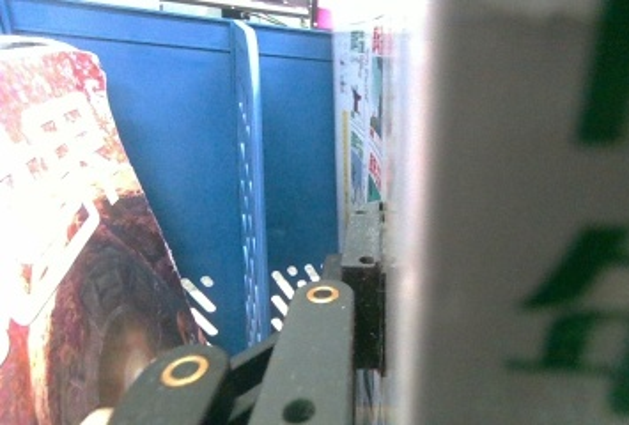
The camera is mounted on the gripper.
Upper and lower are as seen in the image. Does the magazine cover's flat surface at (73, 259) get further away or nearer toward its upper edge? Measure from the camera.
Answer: Further away
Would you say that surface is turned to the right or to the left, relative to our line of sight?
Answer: To the right
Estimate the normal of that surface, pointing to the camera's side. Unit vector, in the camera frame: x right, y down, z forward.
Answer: [0.97, -0.23, 0.04]
